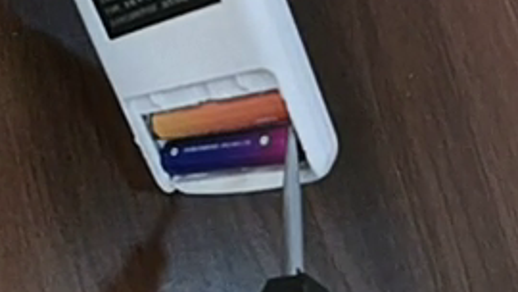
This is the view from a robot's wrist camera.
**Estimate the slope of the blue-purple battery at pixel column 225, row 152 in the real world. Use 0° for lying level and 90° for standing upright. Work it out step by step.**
Ends: right column 289, row 145; left column 161, row 160
Axis, left to right (right, down, forward): x=0.81, y=-0.10, z=-0.58
Up: x=0.25, y=-0.22, z=-0.94
Result: 50 degrees

